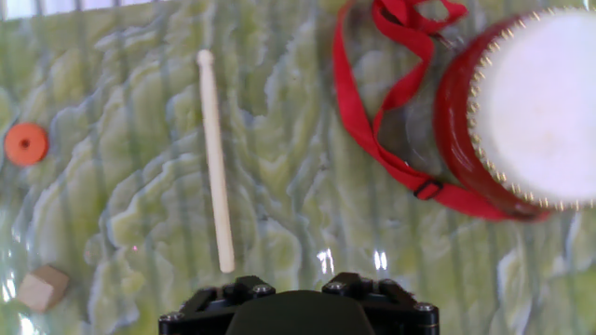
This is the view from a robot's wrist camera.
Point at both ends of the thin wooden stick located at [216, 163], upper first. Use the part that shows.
[203, 50] and [227, 272]

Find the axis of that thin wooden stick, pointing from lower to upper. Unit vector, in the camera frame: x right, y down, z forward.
x=-0.10, y=-0.99, z=-0.04

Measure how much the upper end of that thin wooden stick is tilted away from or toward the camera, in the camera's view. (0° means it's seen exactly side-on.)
0°

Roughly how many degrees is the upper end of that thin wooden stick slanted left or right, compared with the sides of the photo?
left by 6°

